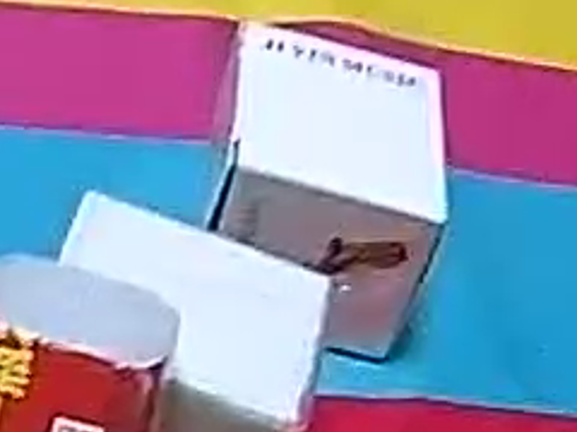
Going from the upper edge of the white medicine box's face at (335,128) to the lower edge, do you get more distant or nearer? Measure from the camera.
Nearer.
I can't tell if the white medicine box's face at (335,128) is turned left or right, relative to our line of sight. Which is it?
Right.
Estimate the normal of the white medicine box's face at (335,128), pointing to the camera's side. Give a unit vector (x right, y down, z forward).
x=0.27, y=-0.64, z=-0.72
